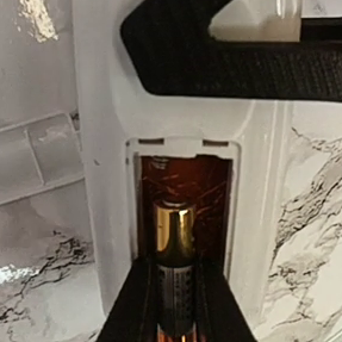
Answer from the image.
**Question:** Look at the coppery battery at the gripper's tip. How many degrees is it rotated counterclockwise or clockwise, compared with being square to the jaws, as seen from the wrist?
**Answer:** clockwise by 1°

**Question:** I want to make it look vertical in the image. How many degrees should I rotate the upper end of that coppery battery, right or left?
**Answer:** 0°

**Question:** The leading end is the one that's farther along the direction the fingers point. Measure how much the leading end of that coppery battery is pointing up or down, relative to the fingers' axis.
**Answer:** up by 62°

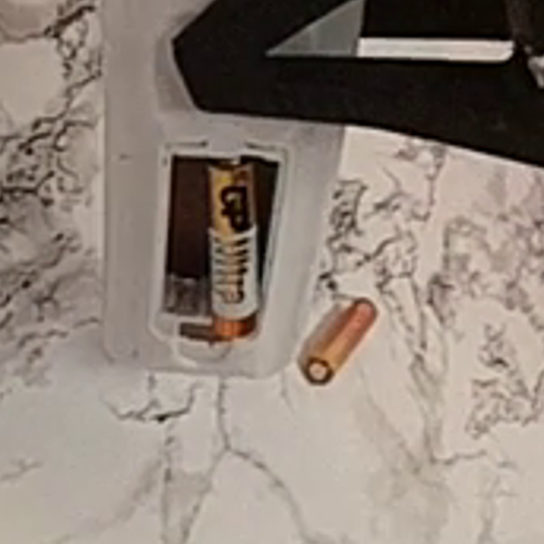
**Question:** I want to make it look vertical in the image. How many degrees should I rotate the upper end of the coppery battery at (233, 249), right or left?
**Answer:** turn it right by 2°

